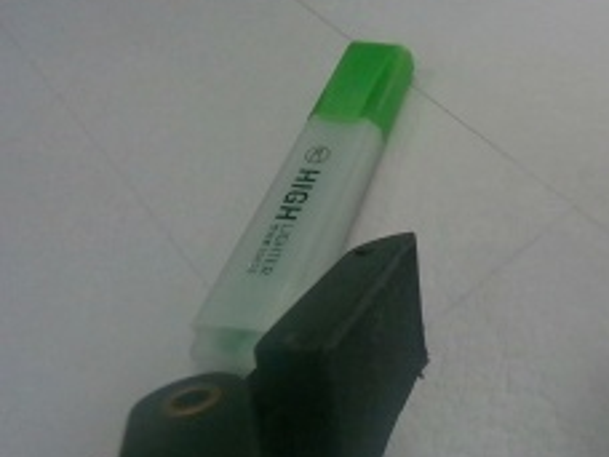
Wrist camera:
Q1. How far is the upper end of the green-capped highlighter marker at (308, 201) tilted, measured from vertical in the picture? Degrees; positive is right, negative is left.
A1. 29

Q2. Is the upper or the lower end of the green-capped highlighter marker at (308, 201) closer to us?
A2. the lower end

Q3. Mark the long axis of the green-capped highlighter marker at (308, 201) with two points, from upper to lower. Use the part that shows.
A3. (394, 42) and (215, 373)

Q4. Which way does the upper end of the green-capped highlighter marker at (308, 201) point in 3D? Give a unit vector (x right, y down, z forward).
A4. x=0.38, y=-0.78, z=0.50

